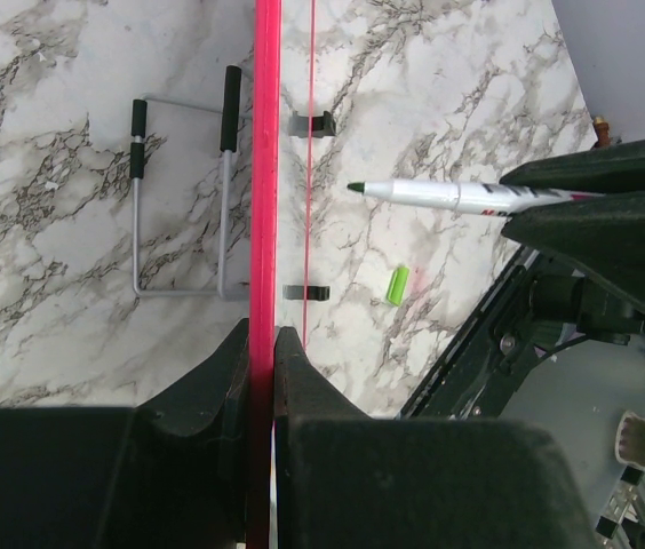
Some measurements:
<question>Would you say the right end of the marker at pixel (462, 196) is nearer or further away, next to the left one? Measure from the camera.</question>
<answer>Further away.</answer>
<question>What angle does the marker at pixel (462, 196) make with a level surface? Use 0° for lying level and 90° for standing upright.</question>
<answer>31 degrees.</answer>
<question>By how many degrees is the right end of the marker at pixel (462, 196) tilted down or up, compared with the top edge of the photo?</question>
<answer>3 degrees down.</answer>
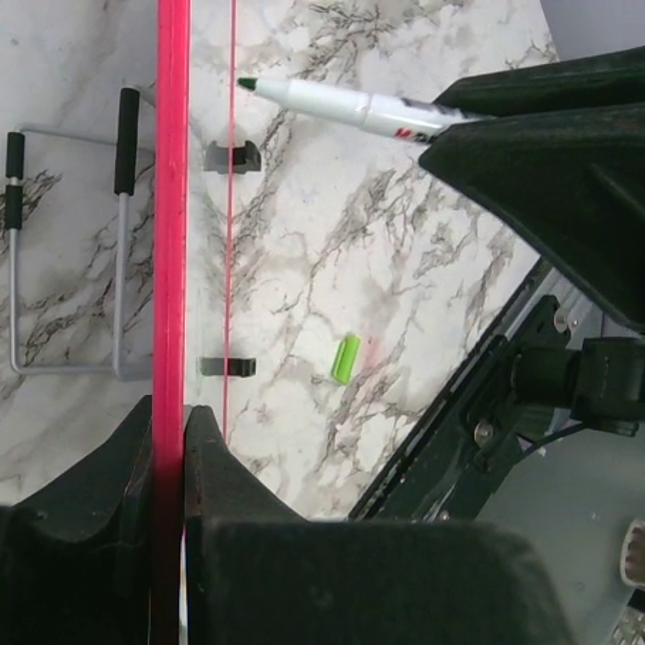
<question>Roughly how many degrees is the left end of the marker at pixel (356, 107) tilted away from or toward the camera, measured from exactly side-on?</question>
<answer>4 degrees toward.</answer>
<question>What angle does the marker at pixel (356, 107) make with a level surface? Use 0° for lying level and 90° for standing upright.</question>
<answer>36 degrees.</answer>
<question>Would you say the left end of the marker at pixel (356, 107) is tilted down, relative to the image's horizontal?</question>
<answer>No.</answer>
